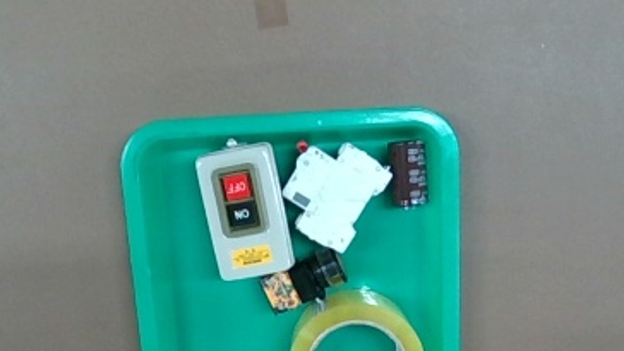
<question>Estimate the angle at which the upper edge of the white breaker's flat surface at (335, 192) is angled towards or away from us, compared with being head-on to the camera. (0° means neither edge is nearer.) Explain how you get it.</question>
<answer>Normal (right, down, forward): [0.05, 0.04, -1.00]
Result: 4 degrees towards us.</answer>
